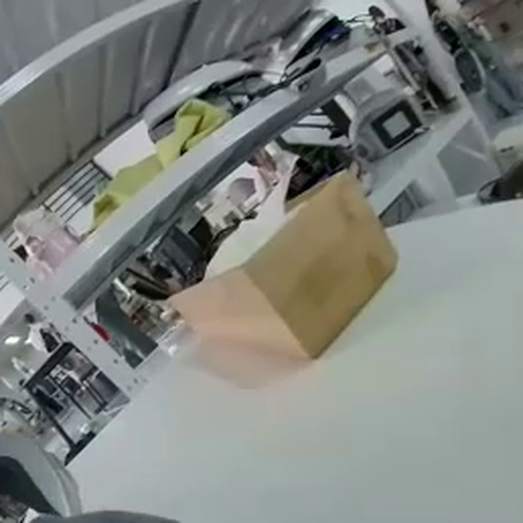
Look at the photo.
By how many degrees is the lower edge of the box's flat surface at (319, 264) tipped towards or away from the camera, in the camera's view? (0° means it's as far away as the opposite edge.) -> 10 deg towards the camera.
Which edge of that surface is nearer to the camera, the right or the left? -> The left edge.
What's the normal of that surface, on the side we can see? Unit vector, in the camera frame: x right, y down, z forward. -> x=0.45, y=-0.17, z=-0.88
